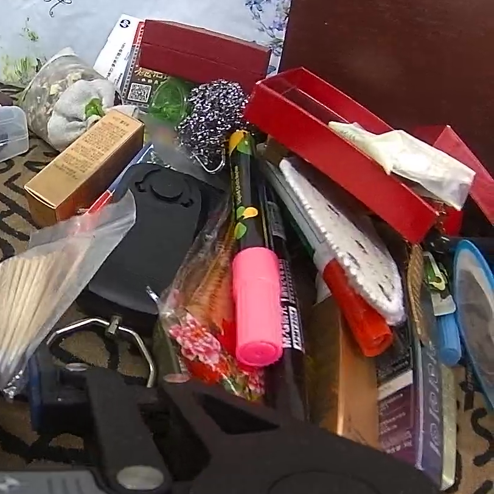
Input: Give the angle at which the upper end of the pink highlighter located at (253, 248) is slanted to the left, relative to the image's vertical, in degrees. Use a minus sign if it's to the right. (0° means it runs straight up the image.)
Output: 6
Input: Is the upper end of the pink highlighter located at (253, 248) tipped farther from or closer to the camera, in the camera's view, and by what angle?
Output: 52 degrees farther from the camera
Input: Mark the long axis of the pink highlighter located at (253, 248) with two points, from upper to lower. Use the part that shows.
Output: (235, 131) and (260, 366)
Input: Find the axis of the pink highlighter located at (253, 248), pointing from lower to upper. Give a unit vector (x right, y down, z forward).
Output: x=-0.07, y=-0.66, z=0.75
